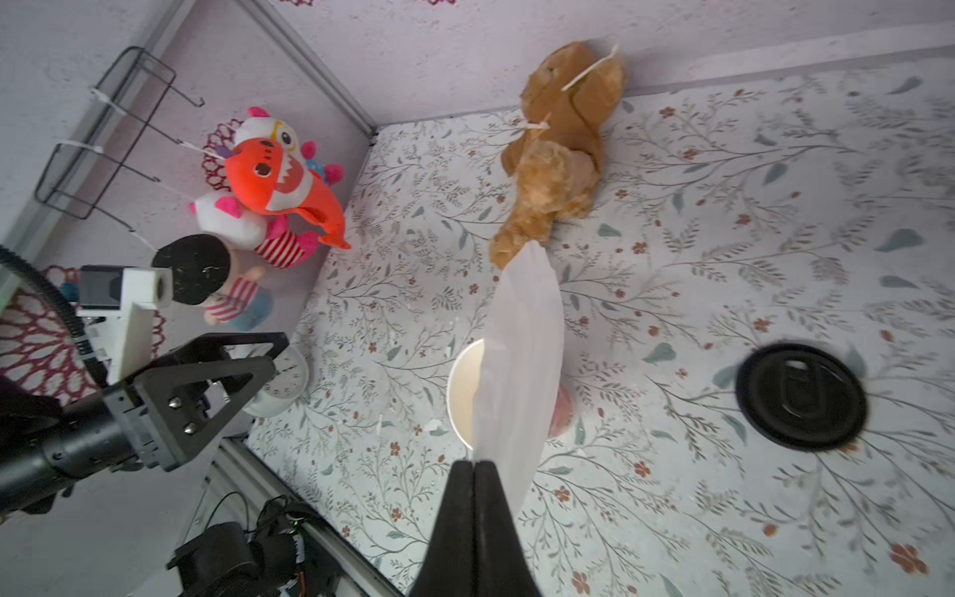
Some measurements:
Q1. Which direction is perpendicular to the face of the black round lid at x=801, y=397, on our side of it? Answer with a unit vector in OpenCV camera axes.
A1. x=-0.41, y=-0.33, z=-0.85

